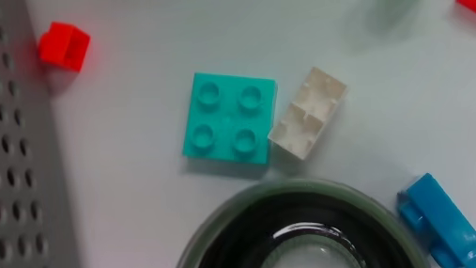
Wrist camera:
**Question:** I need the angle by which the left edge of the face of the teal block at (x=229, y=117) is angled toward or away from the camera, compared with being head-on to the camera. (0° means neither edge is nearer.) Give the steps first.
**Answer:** Normal (right, down, forward): (-0.18, -0.11, -0.98)
Result: Away from the camera by 11 degrees.

